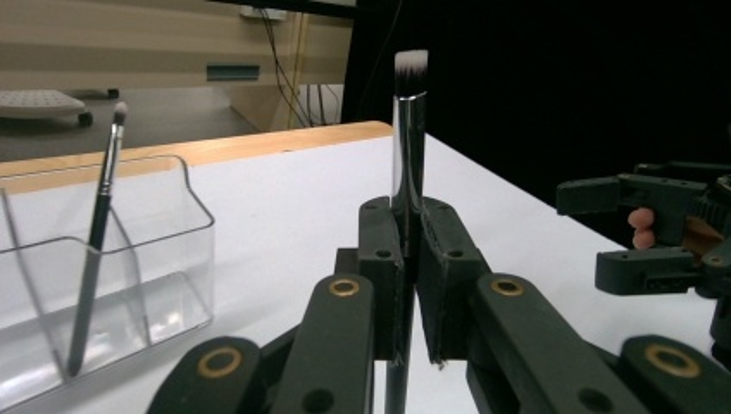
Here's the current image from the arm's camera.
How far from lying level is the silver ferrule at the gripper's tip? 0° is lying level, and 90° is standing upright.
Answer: 70 degrees
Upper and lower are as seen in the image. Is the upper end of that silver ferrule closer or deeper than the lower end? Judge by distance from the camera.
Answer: closer
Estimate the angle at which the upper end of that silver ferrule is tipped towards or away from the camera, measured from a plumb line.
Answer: 12 degrees away
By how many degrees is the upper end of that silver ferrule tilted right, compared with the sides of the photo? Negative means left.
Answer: 1
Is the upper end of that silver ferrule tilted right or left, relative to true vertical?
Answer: left
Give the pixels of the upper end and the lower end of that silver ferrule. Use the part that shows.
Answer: (409, 94) and (407, 256)
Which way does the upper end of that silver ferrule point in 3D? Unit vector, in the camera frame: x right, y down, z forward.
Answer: x=-0.02, y=-0.95, z=-0.31
